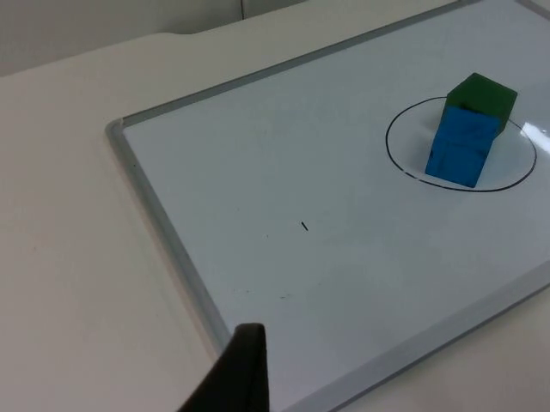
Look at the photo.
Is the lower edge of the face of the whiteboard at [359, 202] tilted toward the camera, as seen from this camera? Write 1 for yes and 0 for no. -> 1
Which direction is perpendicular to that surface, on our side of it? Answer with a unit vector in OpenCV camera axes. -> x=-0.04, y=-0.66, z=-0.75
